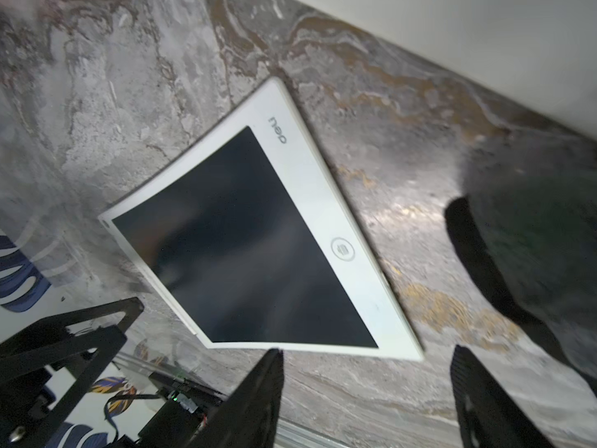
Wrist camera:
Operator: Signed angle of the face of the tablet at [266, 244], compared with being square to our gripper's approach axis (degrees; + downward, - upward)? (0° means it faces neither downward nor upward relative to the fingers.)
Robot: 5
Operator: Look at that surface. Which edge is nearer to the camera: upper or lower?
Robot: upper
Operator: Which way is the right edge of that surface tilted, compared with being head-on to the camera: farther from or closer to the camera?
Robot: closer
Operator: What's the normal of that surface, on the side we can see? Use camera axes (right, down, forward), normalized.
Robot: (-0.55, 0.52, -0.65)
